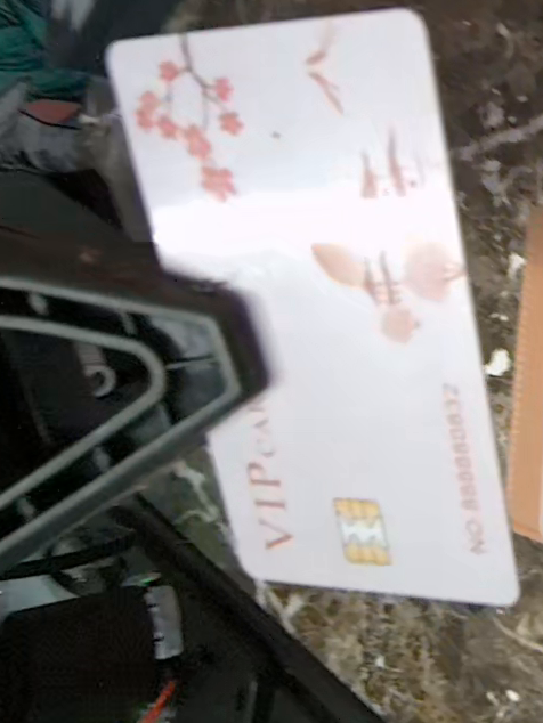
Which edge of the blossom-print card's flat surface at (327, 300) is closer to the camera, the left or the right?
Right
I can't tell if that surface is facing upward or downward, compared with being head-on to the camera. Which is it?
Down
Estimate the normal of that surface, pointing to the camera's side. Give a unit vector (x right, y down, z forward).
(-0.62, 0.40, -0.68)
